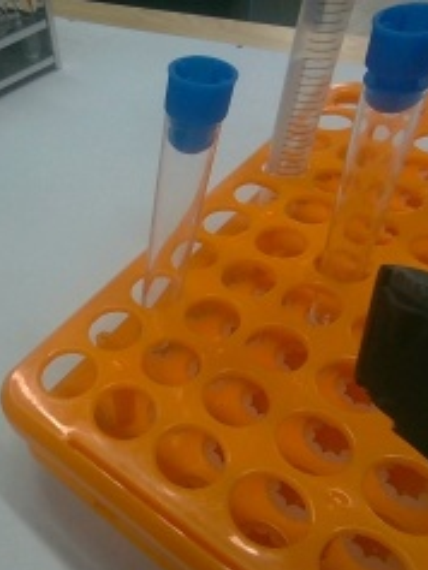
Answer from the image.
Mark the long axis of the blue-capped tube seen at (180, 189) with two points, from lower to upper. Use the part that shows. (160, 309) and (202, 57)
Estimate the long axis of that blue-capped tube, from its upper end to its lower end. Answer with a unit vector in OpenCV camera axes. x=-0.18, y=0.65, z=0.74
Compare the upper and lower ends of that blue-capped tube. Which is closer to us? the upper end
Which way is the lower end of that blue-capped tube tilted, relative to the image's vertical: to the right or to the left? to the left
